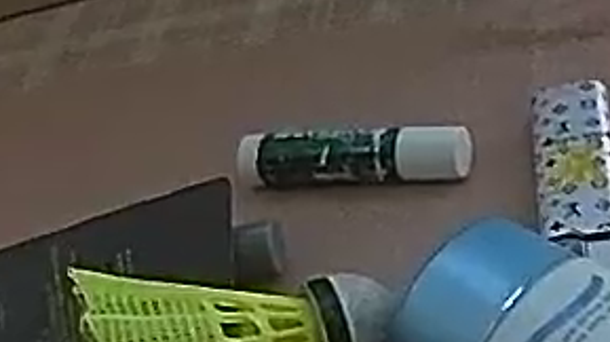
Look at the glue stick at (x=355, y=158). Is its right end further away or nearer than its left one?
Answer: Nearer.
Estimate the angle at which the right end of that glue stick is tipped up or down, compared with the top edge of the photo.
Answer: 2° up.
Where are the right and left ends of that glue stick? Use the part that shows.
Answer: (x=473, y=154) and (x=237, y=163)
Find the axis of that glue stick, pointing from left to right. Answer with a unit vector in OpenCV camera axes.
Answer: x=0.92, y=-0.02, z=-0.40
